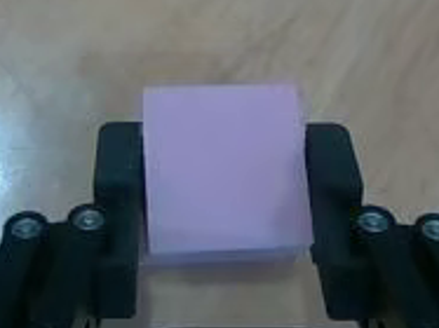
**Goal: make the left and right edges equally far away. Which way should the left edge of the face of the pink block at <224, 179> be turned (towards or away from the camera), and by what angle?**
turn it 6 degrees away from the camera

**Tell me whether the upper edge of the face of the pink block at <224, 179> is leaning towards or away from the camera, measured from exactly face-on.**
away from the camera

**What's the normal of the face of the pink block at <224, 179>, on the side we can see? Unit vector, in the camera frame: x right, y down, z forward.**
[0.10, -0.19, -0.98]

